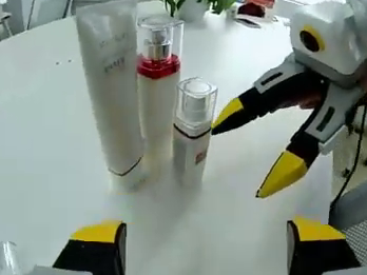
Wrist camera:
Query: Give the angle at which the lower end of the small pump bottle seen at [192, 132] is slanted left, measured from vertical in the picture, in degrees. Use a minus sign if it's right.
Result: 7
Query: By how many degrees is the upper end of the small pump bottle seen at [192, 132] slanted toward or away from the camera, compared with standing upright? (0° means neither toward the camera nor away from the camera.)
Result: 6 deg away from the camera
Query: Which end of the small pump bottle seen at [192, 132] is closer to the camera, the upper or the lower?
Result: The upper end
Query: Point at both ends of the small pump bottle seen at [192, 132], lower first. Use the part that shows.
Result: [185, 186] and [200, 78]
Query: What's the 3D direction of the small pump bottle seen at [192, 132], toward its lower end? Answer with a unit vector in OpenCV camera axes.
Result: [-0.09, 0.81, 0.58]
